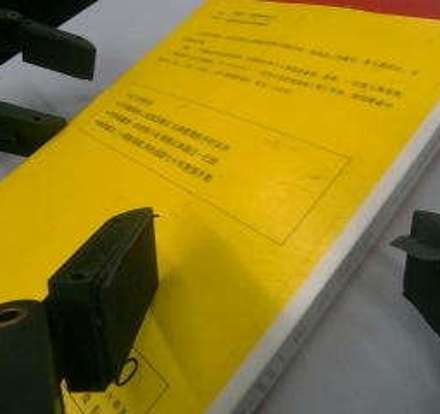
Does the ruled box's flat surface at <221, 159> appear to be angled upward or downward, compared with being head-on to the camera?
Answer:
up
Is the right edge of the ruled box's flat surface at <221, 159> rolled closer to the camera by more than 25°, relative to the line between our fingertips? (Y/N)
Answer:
N
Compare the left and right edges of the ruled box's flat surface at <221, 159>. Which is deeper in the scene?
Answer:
left
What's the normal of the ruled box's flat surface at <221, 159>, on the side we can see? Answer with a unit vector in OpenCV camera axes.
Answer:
x=-0.33, y=-0.53, z=-0.78
